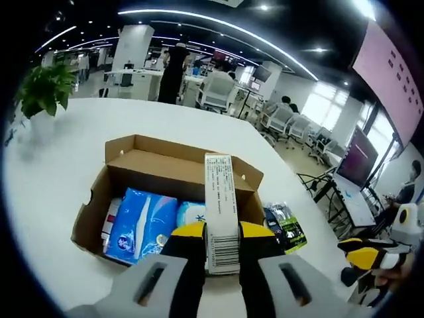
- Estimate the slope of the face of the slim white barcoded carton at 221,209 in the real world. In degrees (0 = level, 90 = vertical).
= 28°.
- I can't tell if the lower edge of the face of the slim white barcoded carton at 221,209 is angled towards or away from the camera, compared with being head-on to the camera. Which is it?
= Towards the camera.
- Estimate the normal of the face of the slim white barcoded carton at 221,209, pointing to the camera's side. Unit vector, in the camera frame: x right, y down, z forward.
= x=-0.01, y=-0.53, z=-0.85
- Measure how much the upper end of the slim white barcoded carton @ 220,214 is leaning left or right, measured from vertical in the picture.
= Left by 3°.
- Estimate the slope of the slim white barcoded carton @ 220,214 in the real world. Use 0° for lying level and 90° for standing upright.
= 22°.
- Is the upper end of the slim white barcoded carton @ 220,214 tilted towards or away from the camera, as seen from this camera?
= Away from the camera.
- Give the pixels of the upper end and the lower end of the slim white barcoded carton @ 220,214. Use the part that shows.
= 217,153 and 223,274
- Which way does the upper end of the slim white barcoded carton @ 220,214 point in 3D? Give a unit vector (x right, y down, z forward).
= x=-0.02, y=-0.85, z=0.53
